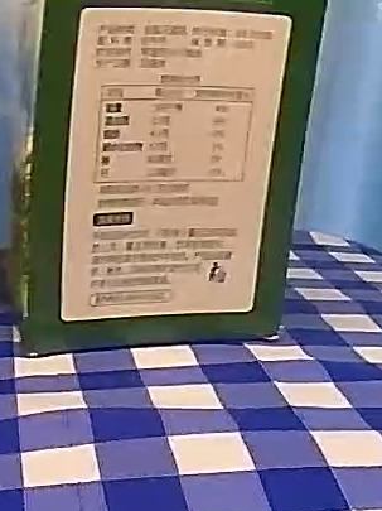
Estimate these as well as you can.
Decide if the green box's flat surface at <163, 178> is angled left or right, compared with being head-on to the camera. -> Right
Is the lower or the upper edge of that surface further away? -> Lower
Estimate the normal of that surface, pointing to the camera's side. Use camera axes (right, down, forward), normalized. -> (0.24, 0.24, -0.94)
